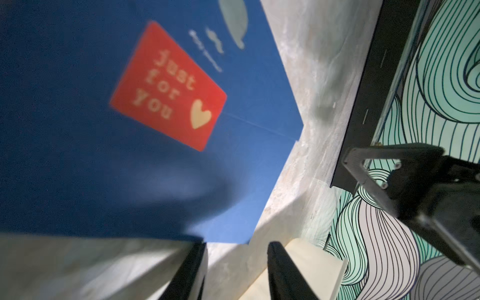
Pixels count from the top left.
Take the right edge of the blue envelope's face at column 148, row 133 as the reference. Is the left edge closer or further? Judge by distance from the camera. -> Closer
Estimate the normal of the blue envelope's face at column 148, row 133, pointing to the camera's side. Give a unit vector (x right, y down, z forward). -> (0.72, 0.30, -0.63)
